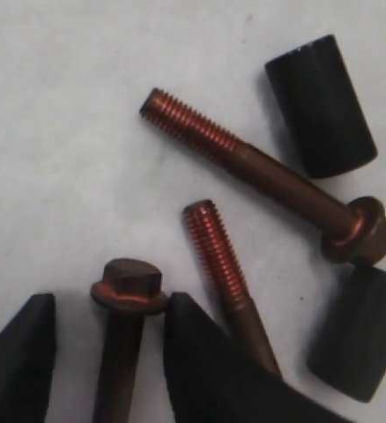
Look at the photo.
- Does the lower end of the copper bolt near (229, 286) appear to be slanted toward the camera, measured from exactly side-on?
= no
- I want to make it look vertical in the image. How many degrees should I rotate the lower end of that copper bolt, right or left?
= turn it 23° left
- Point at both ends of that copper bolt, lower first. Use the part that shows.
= (269, 380) and (194, 203)
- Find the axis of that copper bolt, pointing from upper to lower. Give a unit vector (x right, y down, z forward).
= (0.37, 0.92, 0.14)
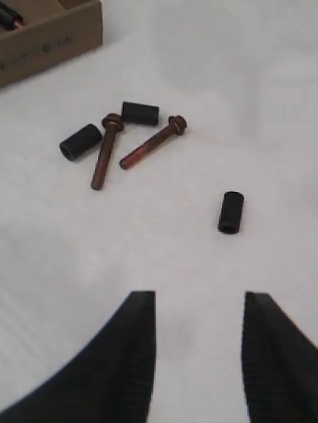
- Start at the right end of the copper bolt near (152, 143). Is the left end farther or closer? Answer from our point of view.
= closer
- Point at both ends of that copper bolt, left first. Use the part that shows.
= (120, 167) and (184, 119)
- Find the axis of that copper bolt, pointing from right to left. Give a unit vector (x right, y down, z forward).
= (-0.72, 0.60, -0.35)
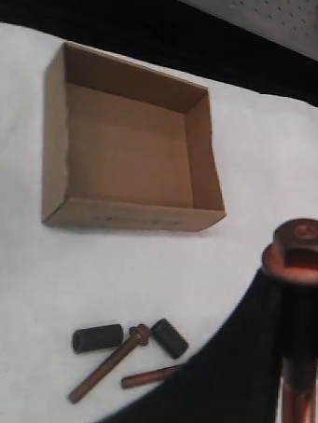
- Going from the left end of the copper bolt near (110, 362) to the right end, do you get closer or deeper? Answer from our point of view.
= deeper
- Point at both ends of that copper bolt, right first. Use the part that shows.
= (148, 327) and (70, 401)
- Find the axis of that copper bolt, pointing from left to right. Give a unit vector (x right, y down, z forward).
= (0.69, -0.52, 0.49)
